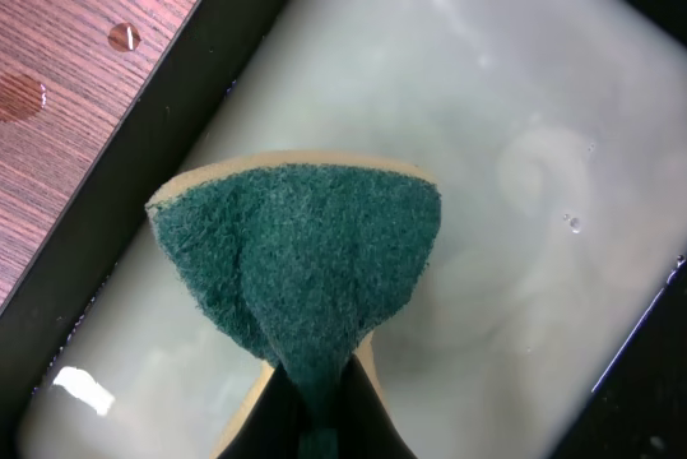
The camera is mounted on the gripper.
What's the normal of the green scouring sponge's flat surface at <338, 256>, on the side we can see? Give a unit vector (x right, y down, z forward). (0.28, 0.06, -0.96)
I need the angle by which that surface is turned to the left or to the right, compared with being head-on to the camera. 16 degrees to the right.
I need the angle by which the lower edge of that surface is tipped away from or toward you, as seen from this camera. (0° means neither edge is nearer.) 7 degrees away from me.
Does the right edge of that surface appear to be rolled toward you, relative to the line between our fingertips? No.
